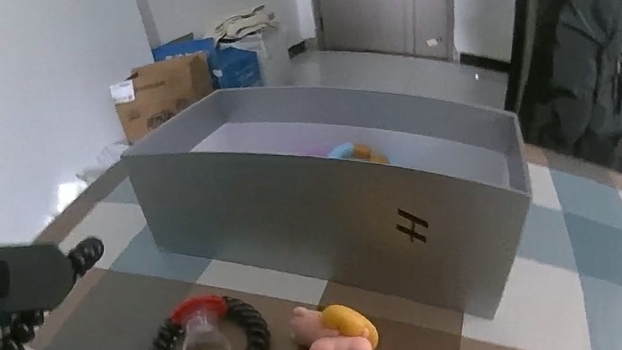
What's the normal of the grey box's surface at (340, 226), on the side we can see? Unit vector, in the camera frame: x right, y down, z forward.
[-0.35, 0.47, -0.81]
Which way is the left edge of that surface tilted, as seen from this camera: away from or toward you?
away from me
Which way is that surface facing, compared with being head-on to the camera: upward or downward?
downward
